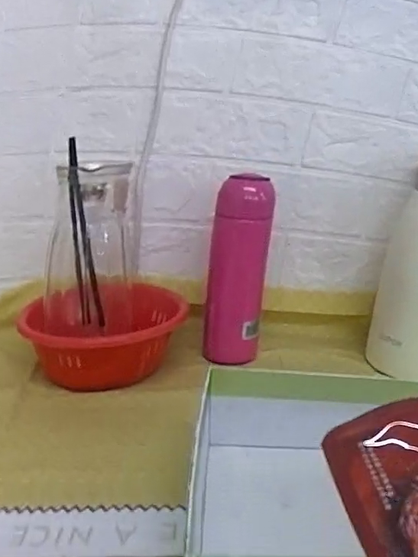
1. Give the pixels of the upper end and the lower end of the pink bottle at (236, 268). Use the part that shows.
(247, 173) and (230, 364)
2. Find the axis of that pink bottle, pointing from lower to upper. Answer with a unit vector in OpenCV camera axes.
(0.04, -0.97, -0.23)
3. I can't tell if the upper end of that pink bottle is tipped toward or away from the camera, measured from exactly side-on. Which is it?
toward
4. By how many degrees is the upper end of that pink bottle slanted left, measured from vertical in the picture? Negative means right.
-5
